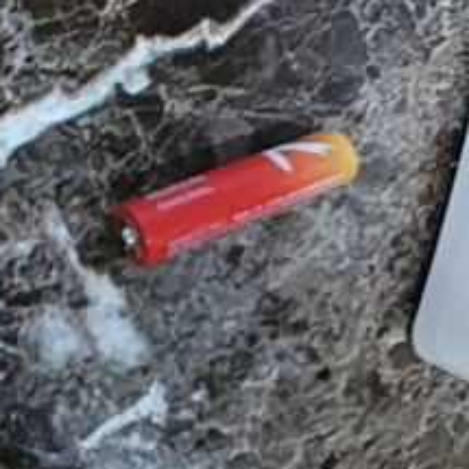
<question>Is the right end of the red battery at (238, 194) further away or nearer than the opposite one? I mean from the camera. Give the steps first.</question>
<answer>Ends: right (354, 149); left (123, 241)
Axis, left to right (right, down, forward): x=0.82, y=-0.35, z=0.45
Result: Further away</answer>
